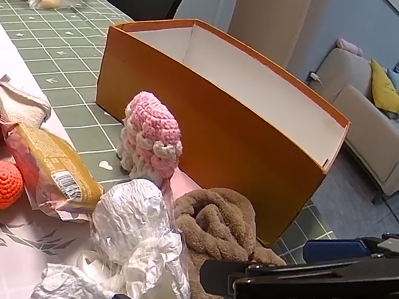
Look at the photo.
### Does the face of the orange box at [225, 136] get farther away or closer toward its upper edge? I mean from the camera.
closer

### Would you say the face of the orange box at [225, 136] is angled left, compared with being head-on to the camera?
yes

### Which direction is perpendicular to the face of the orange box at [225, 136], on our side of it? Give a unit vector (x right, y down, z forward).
x=-0.51, y=0.30, z=-0.81

